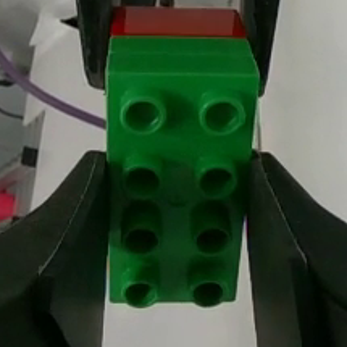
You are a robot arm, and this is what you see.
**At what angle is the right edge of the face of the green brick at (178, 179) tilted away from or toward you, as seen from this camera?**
away from me by 1°

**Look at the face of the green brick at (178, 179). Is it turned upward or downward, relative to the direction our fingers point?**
upward

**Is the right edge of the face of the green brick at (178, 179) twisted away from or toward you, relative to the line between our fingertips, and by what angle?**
away from me by 1°

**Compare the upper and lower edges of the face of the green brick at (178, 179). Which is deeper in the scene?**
the lower edge

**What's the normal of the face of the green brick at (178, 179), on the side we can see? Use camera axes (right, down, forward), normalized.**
[0.01, 0.50, -0.86]

